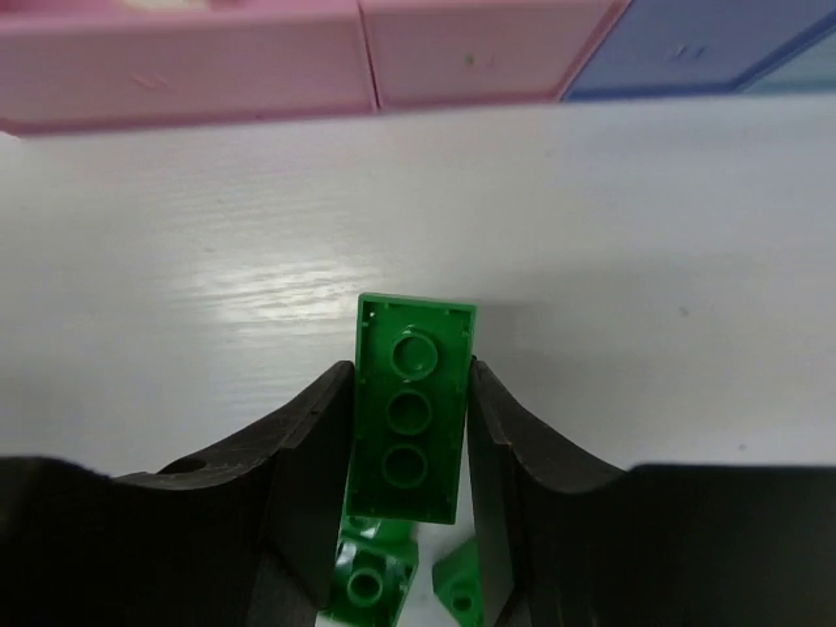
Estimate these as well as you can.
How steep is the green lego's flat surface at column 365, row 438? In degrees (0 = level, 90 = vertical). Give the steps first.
Normal (right, down, forward): x=-0.03, y=0.05, z=-1.00
Up: x=0.00, y=0.00, z=-1.00
Result: 4°
